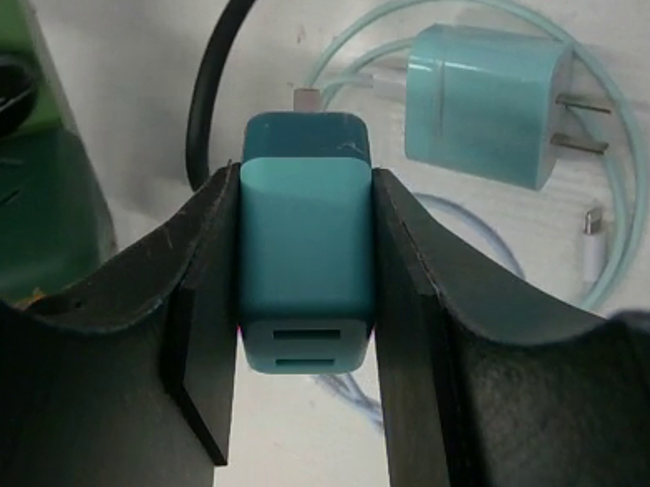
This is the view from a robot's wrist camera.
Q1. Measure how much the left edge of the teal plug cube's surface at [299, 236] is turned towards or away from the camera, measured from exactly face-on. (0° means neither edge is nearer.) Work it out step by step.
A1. Normal (right, down, forward): [0.05, -0.20, -0.98]
Result: Towards by 1 deg

